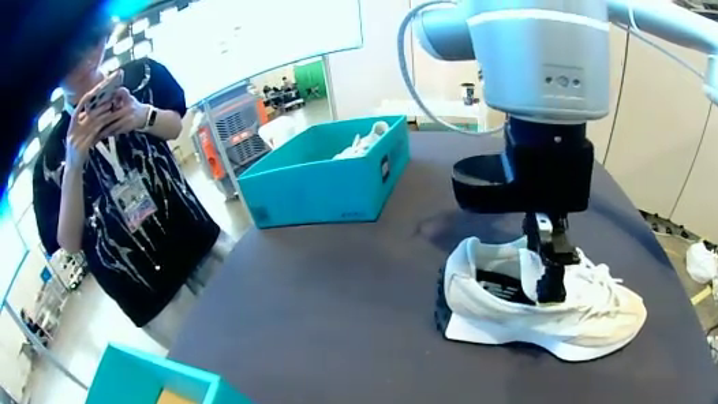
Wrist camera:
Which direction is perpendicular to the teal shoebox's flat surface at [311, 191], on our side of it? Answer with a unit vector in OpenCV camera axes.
x=-0.29, y=0.52, z=-0.81

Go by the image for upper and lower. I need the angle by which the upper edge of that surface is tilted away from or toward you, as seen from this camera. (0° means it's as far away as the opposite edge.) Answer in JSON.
{"direction": "toward", "degrees": 33}

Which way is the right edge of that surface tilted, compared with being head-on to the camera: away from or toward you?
Toward.

